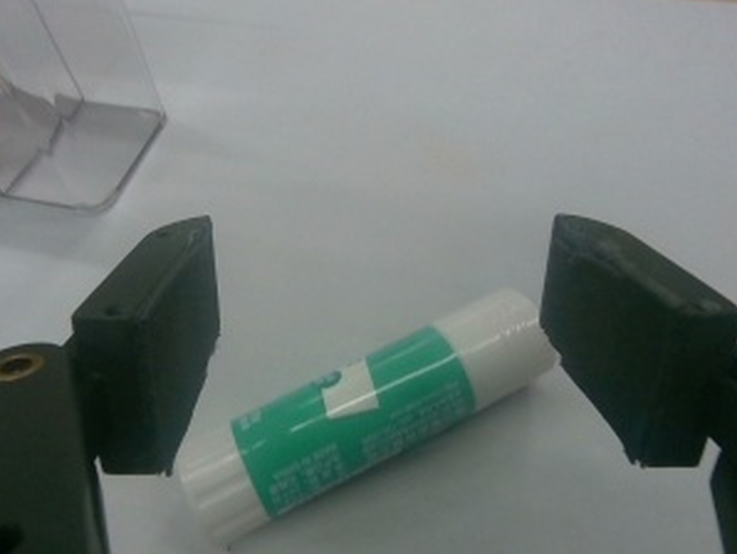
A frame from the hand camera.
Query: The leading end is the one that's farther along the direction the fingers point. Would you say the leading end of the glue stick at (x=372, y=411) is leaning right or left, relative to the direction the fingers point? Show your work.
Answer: Ends: right (x=542, y=320); left (x=193, y=506)
Axis, left to right (right, down, forward): [0.87, -0.40, 0.28]
Fingers: [-0.05, -0.34, 0.94]
Result: Right
